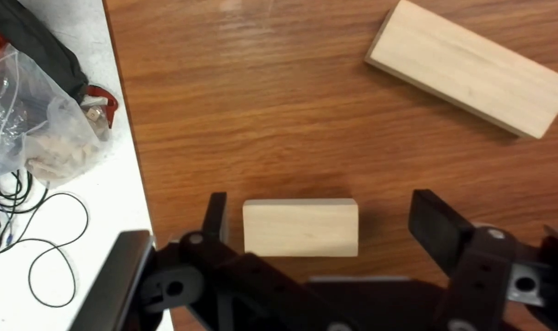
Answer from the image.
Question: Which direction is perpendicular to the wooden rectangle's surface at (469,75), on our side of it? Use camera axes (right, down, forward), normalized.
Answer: (-0.06, 0.17, -0.98)

